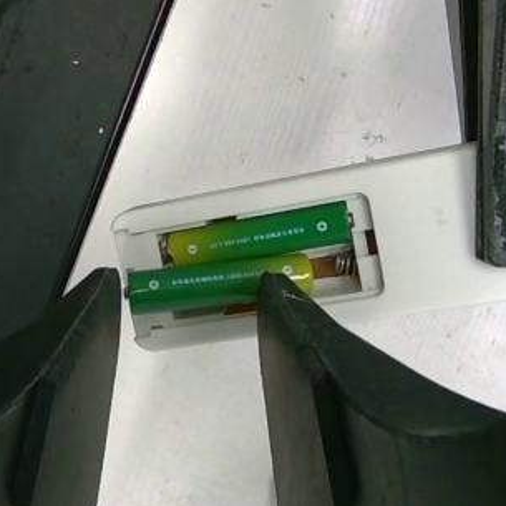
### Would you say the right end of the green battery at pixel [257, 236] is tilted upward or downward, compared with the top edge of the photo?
Up.

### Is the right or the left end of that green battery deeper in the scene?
Left.

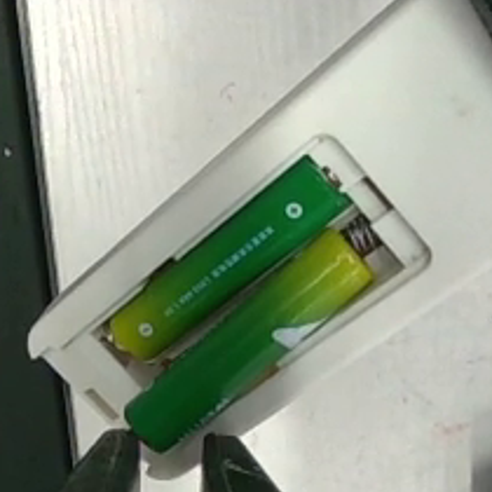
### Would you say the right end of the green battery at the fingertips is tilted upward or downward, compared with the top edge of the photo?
Up.

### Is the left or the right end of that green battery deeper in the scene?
Left.

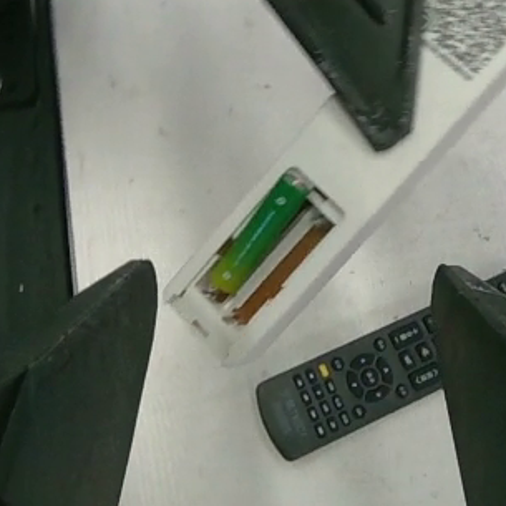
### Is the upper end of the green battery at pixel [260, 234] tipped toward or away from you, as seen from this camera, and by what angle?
Toward by 13°.

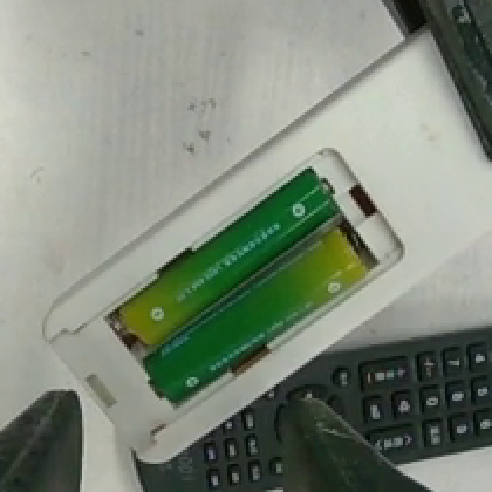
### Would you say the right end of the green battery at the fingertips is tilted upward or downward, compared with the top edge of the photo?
Up.

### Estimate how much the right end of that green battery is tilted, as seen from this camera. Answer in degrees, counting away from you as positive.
-4

